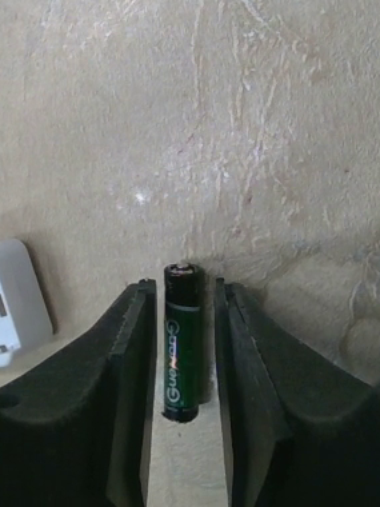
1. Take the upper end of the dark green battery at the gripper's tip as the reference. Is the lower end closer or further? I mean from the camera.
Further.
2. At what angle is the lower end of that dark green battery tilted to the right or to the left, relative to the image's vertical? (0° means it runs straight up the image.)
0 degrees.
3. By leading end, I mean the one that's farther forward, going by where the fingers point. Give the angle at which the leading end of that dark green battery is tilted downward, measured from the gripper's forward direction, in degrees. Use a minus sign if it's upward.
-51
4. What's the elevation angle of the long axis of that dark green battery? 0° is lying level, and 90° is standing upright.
2 degrees.
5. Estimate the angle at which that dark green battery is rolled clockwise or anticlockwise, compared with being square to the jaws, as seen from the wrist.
0 degrees.
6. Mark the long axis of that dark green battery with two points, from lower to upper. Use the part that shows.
(182, 422) and (181, 263)
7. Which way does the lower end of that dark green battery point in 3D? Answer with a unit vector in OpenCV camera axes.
(0.00, 0.97, 0.24)
